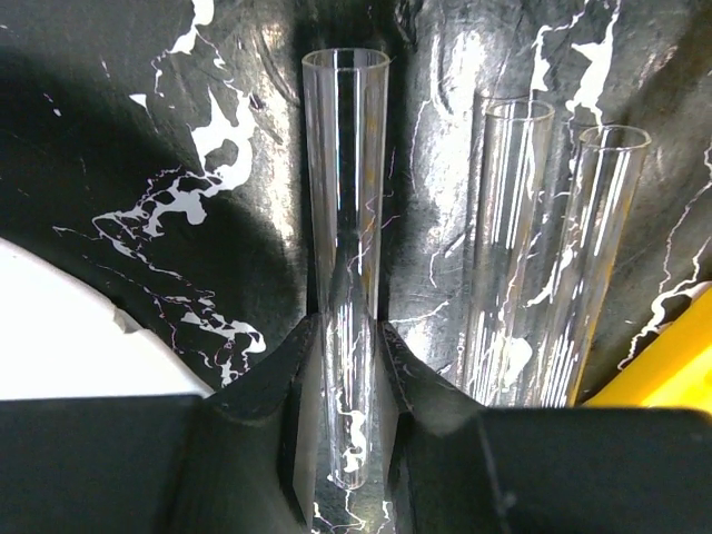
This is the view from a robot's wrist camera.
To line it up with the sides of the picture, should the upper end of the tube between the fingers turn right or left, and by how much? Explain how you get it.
Ends: upper (342, 49); lower (352, 488)
Result: turn it right by 1 degree

